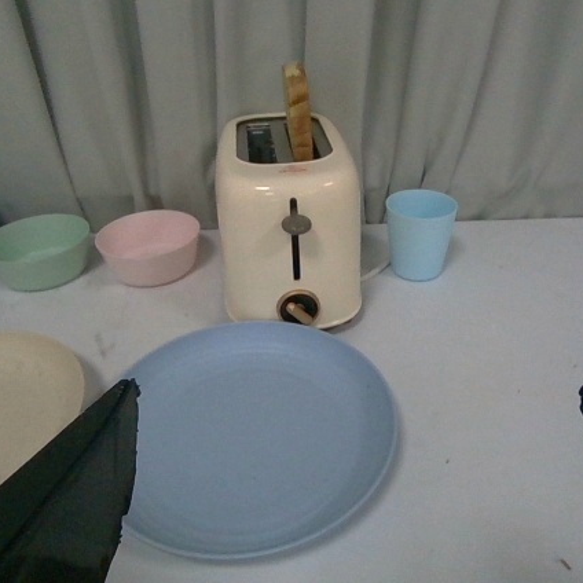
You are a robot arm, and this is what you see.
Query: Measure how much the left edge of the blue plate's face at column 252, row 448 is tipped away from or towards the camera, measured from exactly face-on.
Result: Away by 5 degrees.
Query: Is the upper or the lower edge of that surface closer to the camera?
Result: Lower.
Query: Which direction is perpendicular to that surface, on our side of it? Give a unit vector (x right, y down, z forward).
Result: (-0.03, -0.83, -0.55)
